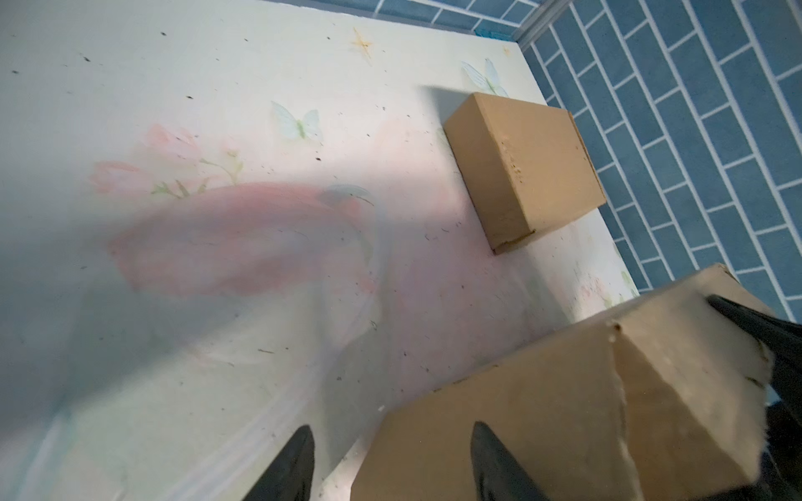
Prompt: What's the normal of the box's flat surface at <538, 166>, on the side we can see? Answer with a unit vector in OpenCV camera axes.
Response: x=0.57, y=-0.32, z=-0.76

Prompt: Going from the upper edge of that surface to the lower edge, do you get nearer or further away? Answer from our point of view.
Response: Nearer

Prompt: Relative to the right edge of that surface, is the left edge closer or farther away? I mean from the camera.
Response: Closer

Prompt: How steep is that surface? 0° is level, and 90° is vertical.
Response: 1°

